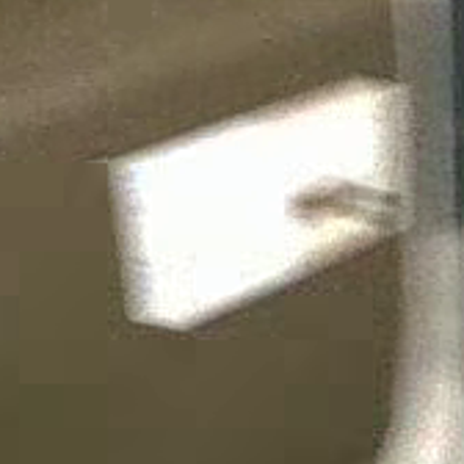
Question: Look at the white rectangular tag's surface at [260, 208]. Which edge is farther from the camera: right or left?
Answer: right

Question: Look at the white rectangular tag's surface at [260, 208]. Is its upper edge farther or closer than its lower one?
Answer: closer

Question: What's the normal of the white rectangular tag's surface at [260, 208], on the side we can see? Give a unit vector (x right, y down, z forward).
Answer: [0.62, 0.26, -0.74]

